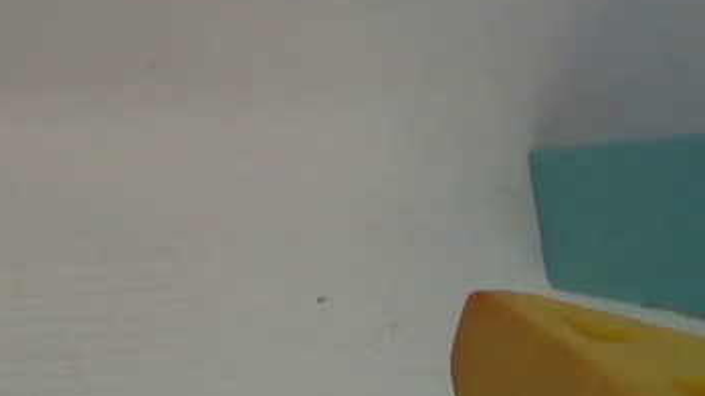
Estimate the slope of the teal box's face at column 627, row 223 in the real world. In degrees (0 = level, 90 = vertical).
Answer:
87°
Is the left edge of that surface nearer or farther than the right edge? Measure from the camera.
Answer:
farther
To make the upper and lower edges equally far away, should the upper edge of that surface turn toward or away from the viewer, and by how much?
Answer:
turn it toward the viewer by 1°
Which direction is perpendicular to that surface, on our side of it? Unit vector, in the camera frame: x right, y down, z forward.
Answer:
x=-0.94, y=-0.03, z=-0.33
